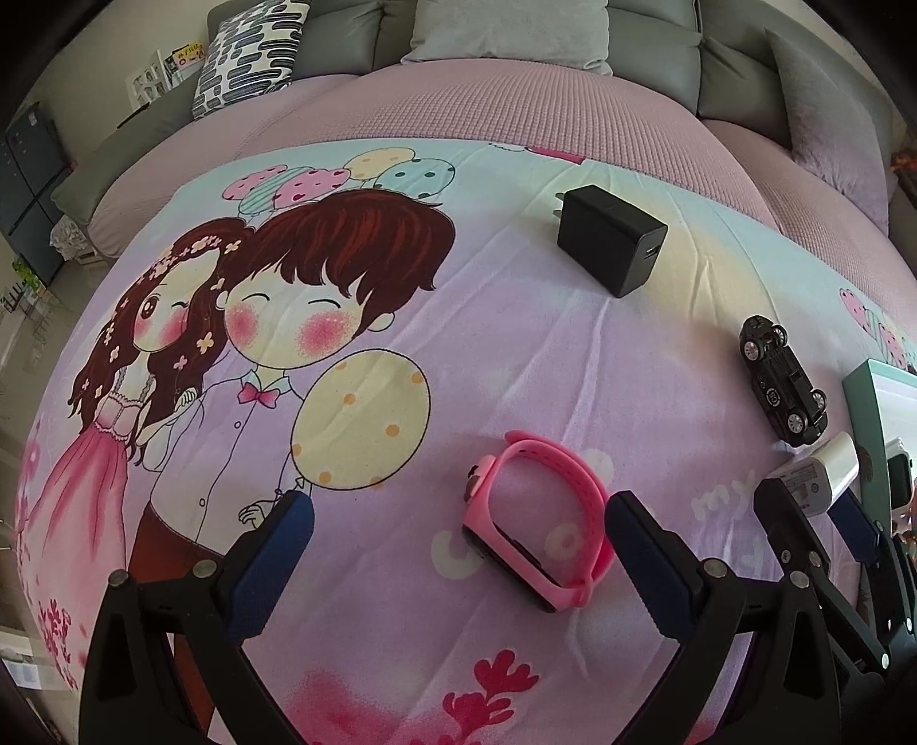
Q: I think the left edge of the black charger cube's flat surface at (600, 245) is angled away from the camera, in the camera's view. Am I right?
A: Yes.
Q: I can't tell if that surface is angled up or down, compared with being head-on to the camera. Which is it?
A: Down.
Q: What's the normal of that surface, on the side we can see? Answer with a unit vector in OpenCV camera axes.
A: [-0.85, 0.44, -0.29]
